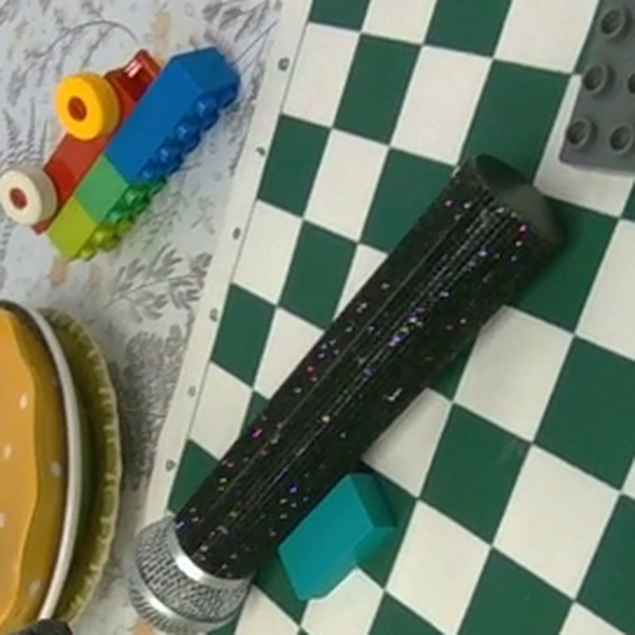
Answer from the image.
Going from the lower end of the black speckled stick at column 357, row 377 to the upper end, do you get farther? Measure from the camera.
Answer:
no
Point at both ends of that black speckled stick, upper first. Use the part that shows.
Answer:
column 528, row 183 and column 194, row 563
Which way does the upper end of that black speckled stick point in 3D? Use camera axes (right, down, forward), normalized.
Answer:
(0.56, -0.68, -0.47)
